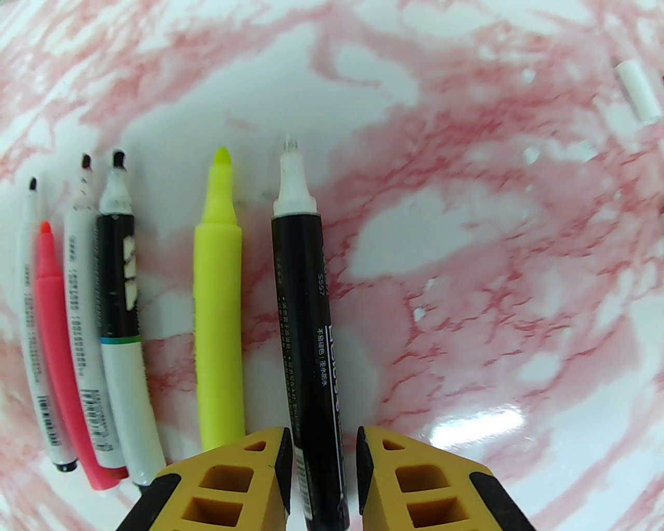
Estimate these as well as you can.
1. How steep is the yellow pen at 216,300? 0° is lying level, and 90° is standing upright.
3 degrees
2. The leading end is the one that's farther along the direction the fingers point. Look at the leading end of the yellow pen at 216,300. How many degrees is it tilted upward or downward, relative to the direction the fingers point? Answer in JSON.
{"direction": "up", "degrees": 58}
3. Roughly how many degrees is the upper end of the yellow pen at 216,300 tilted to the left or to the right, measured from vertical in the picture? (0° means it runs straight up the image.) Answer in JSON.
{"direction": "none", "degrees": 0}
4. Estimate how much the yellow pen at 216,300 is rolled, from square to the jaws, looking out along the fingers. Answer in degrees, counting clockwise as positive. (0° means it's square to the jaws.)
0
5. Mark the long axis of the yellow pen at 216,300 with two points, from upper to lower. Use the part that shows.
224,147 and 224,450
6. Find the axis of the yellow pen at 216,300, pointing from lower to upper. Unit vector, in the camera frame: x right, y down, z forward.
(-0.01, -1.00, 0.09)
